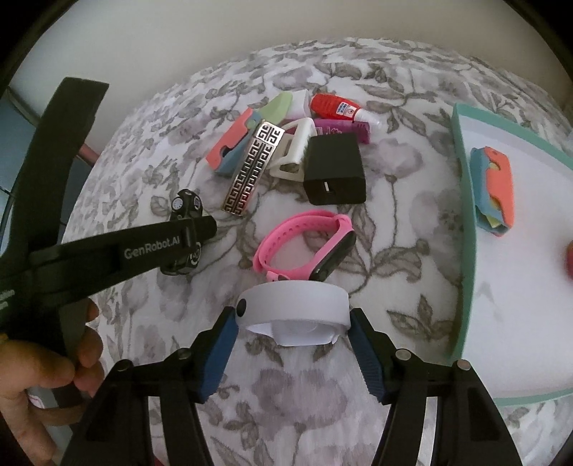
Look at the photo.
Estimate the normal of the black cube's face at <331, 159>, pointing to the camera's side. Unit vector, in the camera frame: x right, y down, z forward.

x=-0.30, y=-0.45, z=-0.85

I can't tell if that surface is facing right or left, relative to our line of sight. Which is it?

Left

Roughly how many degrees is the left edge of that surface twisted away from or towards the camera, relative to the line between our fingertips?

16° away from the camera

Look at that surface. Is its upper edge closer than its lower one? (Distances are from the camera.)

No

